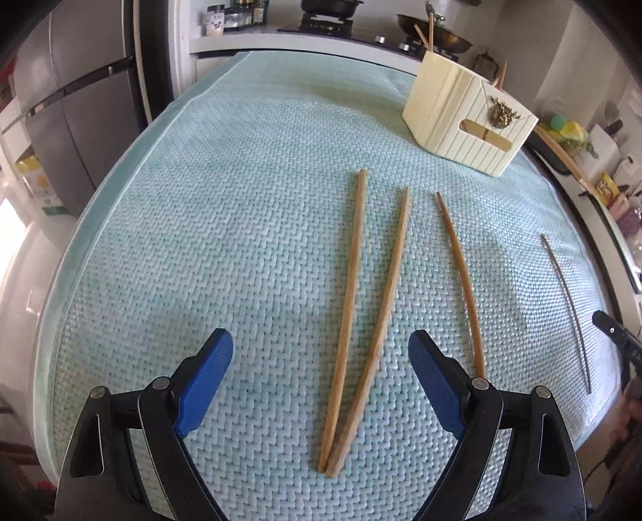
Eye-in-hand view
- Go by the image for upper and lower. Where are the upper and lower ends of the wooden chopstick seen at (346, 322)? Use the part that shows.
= (362, 169) and (321, 472)
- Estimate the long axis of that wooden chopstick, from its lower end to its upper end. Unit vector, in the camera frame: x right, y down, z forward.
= x=0.16, y=-0.82, z=0.54
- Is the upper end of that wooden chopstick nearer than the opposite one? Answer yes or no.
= no
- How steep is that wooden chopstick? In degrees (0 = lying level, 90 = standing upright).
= 0 deg
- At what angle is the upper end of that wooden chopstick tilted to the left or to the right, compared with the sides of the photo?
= to the right by 8 deg
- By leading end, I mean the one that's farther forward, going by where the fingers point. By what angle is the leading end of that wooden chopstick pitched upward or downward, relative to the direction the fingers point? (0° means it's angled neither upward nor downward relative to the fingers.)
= upward by 42 deg
